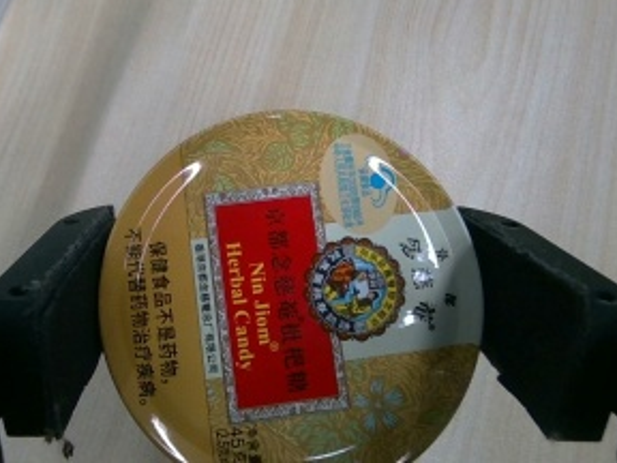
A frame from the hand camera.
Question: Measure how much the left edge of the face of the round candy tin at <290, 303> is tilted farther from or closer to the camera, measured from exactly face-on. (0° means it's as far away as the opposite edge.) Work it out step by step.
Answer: Normal (right, down, forward): x=0.15, y=-0.05, z=-0.99
Result: 7 degrees closer.

